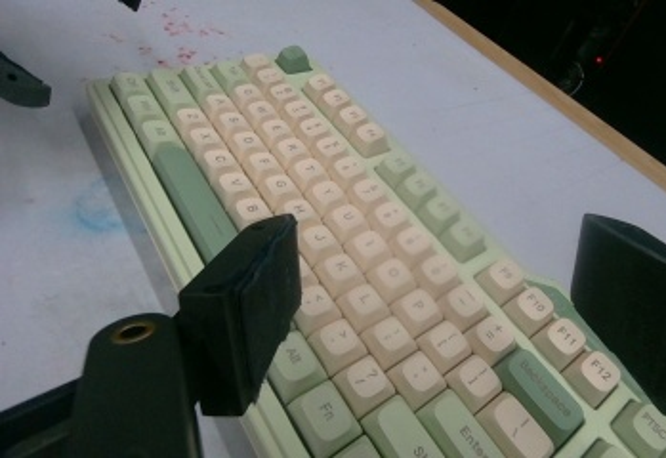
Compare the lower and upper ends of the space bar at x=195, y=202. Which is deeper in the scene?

Upper

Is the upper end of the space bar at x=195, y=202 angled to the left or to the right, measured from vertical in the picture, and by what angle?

31° left

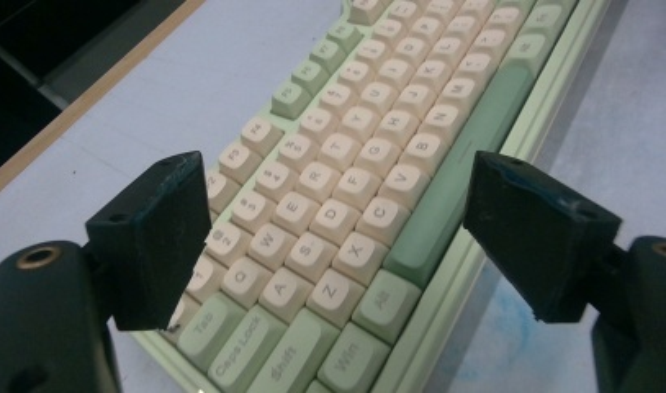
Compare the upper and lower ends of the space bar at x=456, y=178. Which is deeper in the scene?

Upper

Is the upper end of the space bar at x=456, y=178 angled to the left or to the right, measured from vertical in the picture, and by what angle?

29° right

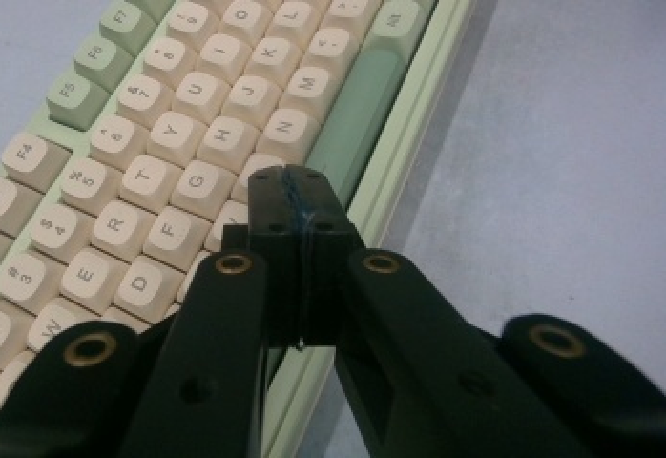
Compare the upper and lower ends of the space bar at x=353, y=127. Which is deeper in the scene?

Upper

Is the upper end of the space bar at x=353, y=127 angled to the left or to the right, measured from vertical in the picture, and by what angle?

23° right

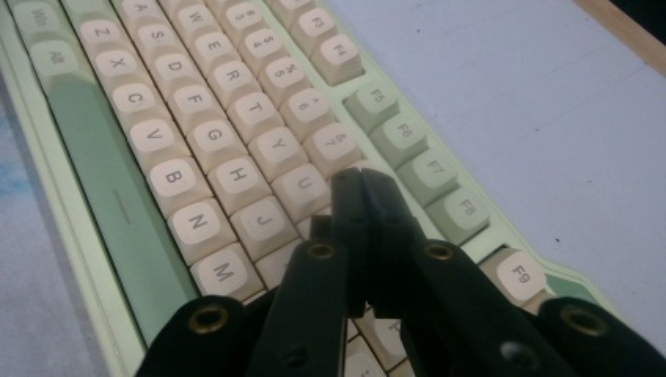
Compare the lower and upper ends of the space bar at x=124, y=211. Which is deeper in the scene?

Upper

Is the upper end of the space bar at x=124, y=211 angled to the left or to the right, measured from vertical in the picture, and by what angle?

25° left

